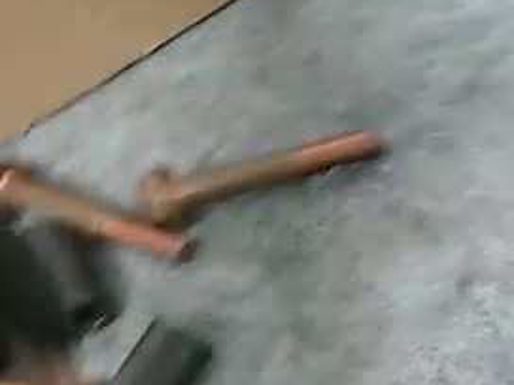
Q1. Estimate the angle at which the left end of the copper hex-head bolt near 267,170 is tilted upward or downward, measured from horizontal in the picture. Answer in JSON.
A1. {"direction": "down", "degrees": 16}

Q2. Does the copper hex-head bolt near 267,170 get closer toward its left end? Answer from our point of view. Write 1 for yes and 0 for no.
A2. 0

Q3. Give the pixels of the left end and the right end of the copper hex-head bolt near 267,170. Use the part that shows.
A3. 141,205 and 383,137

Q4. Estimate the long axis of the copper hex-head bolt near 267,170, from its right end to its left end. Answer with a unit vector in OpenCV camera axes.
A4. [-0.92, 0.31, 0.25]

